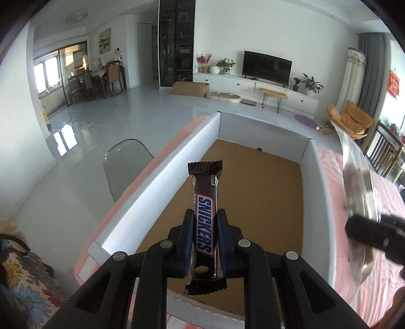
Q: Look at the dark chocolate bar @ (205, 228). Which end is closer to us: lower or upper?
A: the lower end
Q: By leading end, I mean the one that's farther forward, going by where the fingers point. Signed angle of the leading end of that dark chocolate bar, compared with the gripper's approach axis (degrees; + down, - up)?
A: -37
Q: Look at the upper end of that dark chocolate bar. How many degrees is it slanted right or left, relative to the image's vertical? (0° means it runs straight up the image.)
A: right by 1 degree
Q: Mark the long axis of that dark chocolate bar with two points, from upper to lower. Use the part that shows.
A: (206, 160) and (204, 295)
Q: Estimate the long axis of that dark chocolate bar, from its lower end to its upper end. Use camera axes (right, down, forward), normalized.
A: (0.02, -0.76, 0.65)
